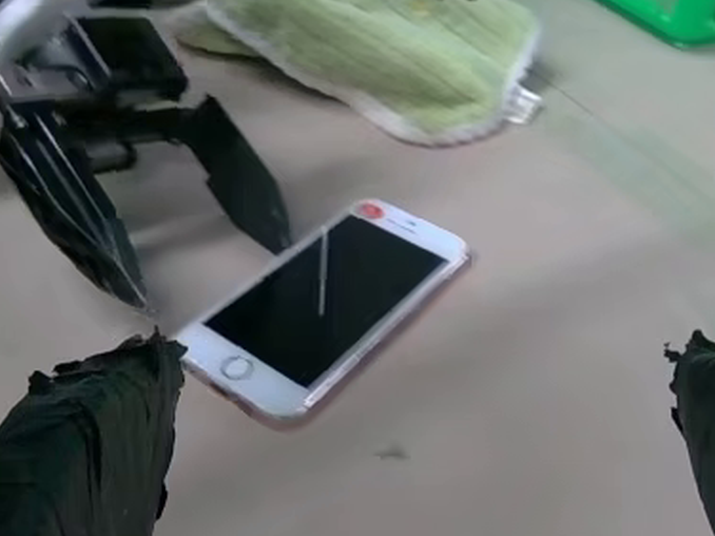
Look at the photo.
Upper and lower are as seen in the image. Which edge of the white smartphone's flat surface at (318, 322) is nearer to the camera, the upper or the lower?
the lower edge
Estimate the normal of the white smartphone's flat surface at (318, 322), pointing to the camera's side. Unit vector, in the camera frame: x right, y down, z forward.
[0.04, -0.75, -0.66]
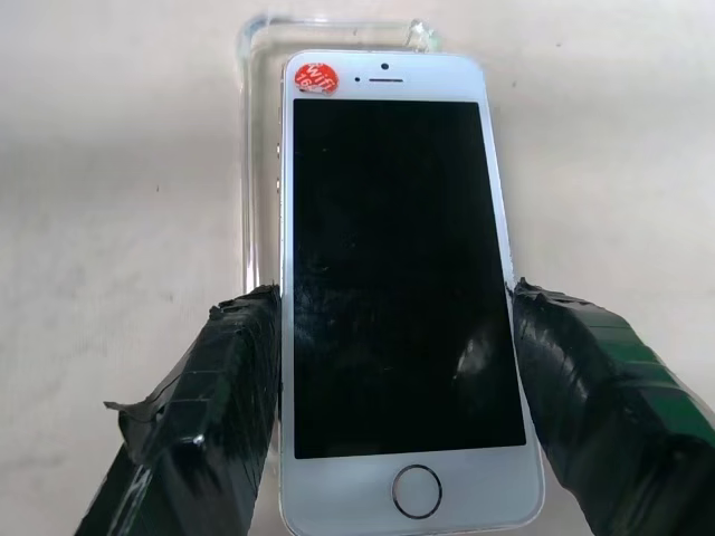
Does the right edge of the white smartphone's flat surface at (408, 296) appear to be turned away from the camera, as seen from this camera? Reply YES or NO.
YES
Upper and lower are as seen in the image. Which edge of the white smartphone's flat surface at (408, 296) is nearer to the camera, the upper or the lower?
the lower edge
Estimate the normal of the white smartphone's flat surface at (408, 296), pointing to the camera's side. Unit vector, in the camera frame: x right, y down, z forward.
[0.09, -0.30, -0.95]
